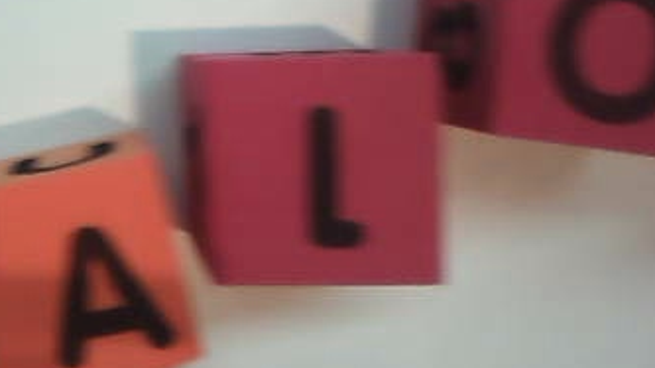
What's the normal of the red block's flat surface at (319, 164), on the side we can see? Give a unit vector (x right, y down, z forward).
x=0.23, y=0.16, z=-0.96
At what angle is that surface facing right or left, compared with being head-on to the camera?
13° right
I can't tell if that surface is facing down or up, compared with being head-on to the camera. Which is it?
Down
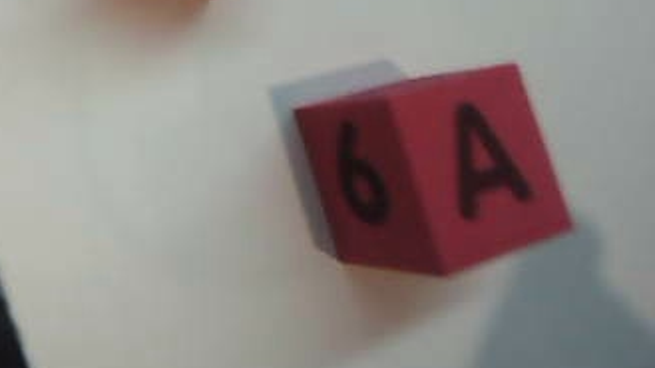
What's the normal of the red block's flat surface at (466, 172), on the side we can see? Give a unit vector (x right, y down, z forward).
x=0.56, y=-0.04, z=-0.82
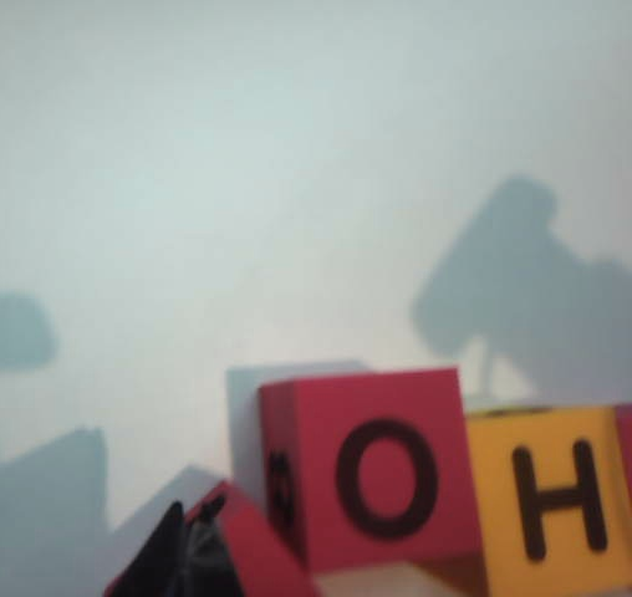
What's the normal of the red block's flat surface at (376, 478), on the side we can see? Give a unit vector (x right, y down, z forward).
x=0.28, y=-0.21, z=-0.94
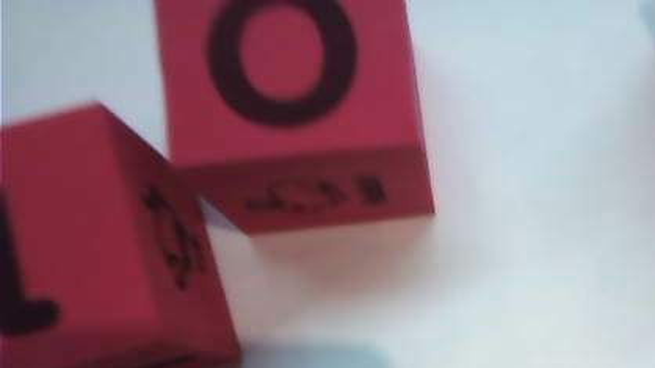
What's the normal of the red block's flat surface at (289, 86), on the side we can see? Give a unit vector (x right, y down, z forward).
x=-0.19, y=-0.36, z=-0.91
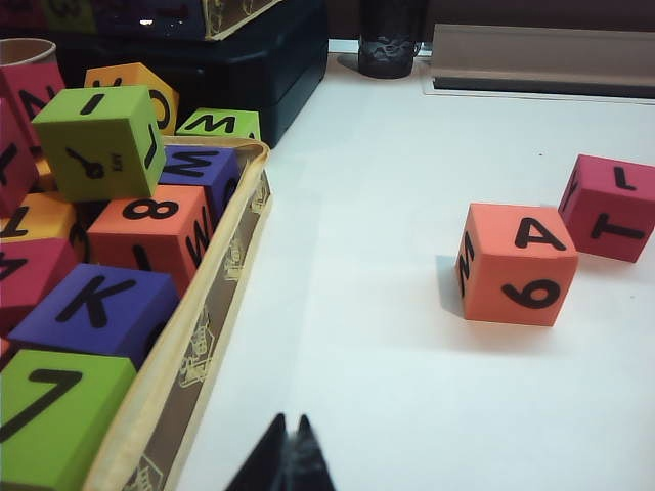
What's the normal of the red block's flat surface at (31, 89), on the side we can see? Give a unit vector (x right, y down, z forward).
x=0.99, y=-0.12, z=-0.10
